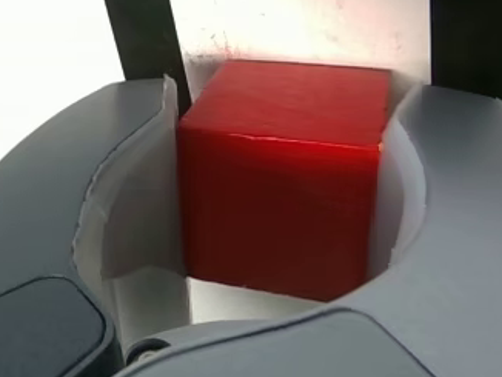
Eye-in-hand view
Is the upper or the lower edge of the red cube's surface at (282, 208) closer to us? Upper.
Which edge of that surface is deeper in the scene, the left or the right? Left.
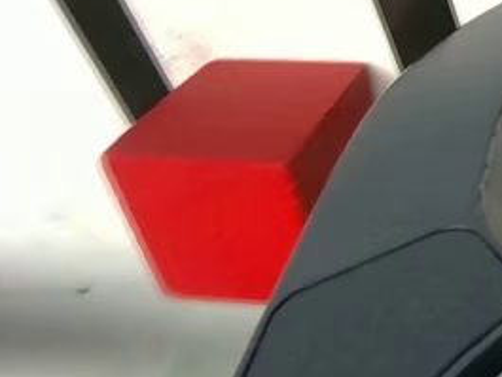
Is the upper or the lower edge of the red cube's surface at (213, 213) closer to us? Upper.
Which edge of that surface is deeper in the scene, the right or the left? Left.
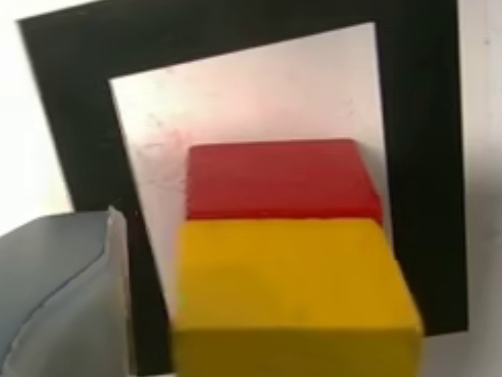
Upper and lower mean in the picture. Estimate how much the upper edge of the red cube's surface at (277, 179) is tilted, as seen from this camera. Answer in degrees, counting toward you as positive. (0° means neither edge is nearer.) -69
